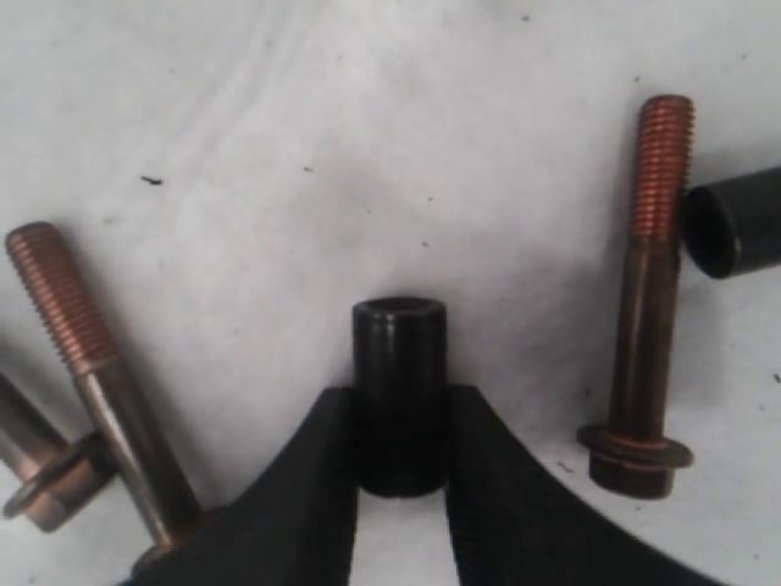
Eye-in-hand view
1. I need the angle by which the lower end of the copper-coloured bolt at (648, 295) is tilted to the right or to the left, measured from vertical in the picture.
6 deg to the left
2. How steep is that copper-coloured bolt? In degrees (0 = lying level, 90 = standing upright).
2 deg
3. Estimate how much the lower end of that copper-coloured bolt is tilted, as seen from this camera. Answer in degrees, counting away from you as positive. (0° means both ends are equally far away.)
3
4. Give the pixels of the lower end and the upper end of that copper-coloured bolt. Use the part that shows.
(629, 495) and (669, 96)
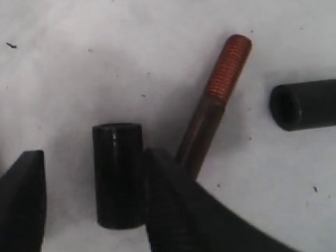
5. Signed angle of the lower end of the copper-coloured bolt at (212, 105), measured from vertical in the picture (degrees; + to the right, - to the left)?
-24
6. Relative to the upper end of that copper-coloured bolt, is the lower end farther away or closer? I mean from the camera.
Closer
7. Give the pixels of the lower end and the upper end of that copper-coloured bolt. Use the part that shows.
(183, 172) and (242, 36)
